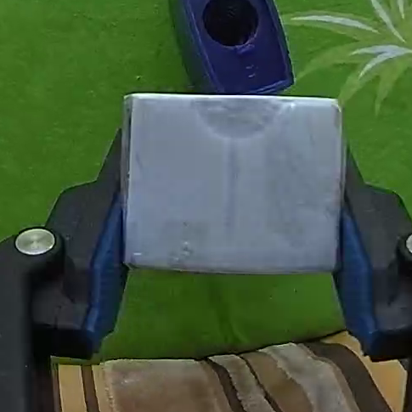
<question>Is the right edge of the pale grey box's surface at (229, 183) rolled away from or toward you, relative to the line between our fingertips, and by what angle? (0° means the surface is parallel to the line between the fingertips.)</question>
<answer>2 degrees away from me</answer>
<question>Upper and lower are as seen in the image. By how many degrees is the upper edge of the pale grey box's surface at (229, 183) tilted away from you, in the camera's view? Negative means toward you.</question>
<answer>-5</answer>
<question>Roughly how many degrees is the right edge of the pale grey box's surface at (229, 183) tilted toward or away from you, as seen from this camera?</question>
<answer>3 degrees away from me</answer>
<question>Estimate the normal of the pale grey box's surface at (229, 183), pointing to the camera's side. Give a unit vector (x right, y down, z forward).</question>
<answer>[0.01, 0.13, -0.99]</answer>
